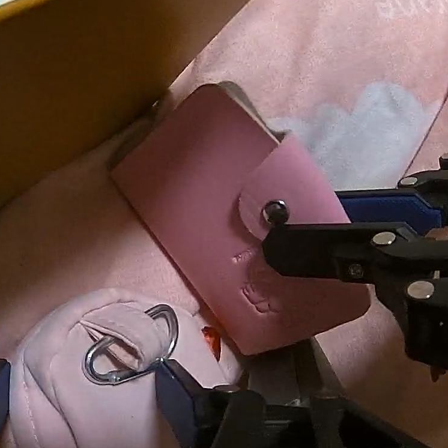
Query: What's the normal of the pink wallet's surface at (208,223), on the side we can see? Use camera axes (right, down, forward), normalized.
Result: (-0.32, 0.28, -0.91)
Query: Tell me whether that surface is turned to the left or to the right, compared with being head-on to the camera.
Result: left
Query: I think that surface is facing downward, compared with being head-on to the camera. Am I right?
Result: yes
